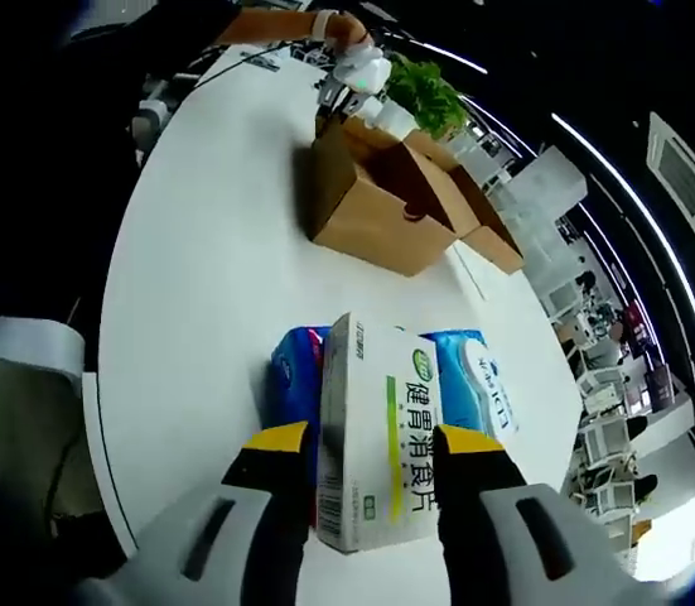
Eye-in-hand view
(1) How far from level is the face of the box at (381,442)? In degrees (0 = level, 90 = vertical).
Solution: 2 deg
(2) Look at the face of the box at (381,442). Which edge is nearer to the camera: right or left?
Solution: the left edge
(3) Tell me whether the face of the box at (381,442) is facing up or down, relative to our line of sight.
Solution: up
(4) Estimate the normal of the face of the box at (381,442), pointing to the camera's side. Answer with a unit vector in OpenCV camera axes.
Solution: [0.49, -0.52, -0.70]
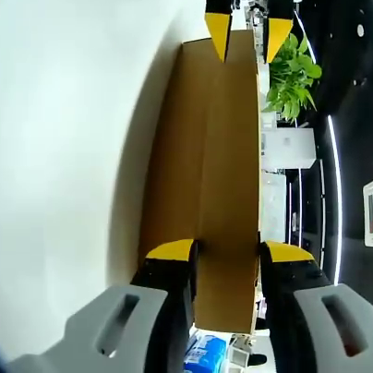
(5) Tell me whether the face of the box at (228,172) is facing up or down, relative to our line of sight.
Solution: up
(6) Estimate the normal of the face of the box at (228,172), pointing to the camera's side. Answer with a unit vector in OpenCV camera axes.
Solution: [-0.46, -0.22, -0.86]
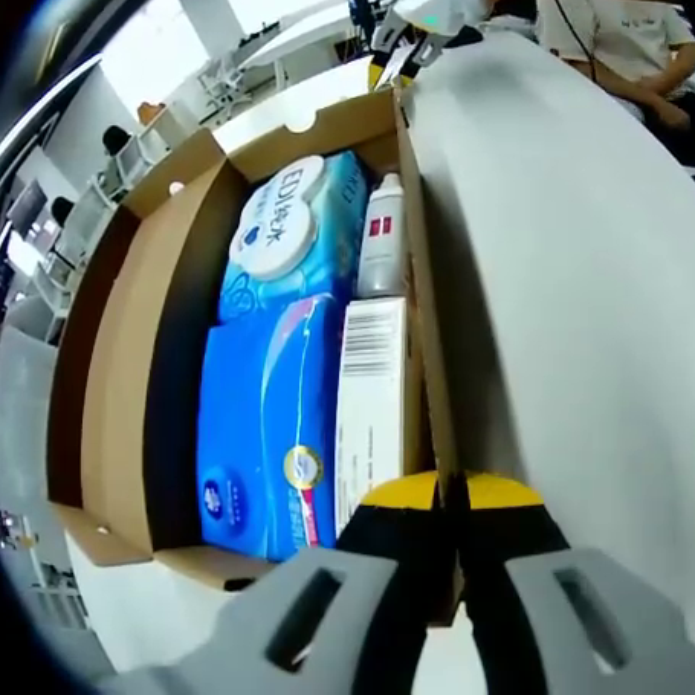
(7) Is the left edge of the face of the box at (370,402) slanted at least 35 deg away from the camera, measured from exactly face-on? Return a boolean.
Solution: false
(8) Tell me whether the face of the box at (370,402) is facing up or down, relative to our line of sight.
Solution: up
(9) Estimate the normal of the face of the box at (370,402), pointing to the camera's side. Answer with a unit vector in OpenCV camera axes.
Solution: [-0.38, -0.34, -0.86]
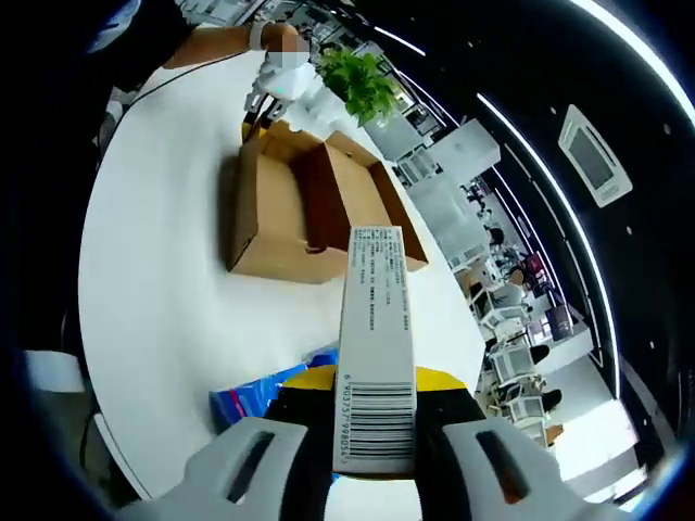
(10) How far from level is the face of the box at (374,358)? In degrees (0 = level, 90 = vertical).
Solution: 46 deg
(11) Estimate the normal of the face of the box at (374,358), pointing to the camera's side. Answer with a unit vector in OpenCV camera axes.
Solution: [-0.06, -0.64, -0.76]
